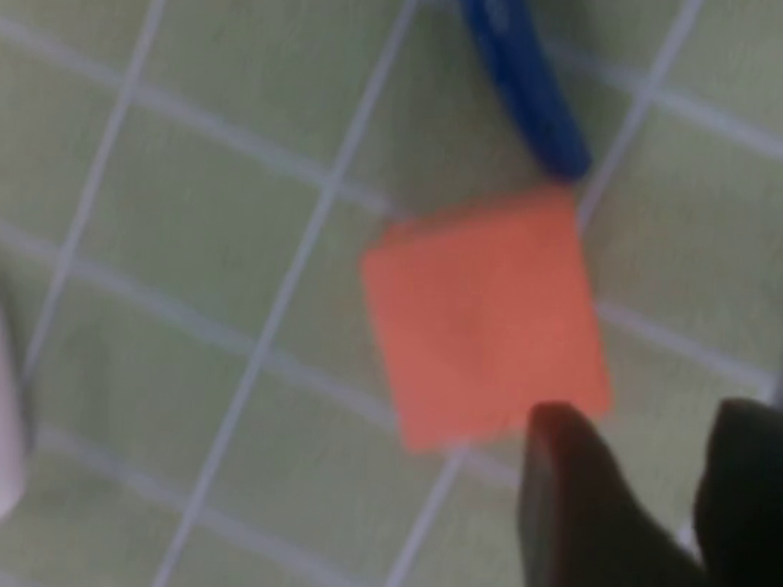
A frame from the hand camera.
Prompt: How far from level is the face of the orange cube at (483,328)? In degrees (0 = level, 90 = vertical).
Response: 3 deg

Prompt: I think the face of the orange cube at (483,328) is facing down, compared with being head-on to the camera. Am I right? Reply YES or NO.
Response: YES

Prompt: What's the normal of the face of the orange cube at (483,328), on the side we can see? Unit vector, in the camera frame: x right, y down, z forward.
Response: x=-0.12, y=0.17, z=-0.98

